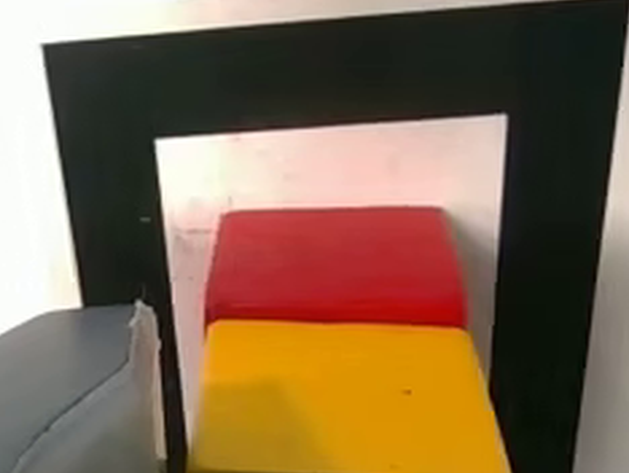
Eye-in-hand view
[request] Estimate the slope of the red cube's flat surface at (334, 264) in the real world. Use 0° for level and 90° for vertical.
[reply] 88°
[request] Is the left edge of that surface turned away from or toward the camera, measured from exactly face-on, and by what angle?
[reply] 1° toward
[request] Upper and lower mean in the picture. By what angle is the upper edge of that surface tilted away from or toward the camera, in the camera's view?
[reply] 64° away
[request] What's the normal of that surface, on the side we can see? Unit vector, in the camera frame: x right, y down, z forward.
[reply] x=0.00, y=-0.91, z=-0.42
